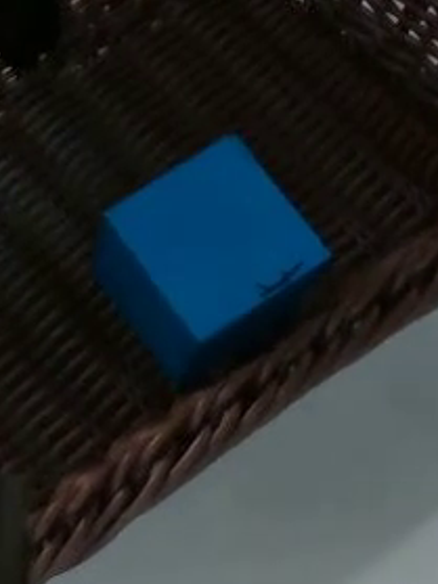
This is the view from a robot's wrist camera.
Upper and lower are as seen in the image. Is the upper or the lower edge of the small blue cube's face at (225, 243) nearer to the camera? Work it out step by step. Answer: Normal (right, down, forward): x=0.16, y=-0.38, z=-0.91
Result: Lower.
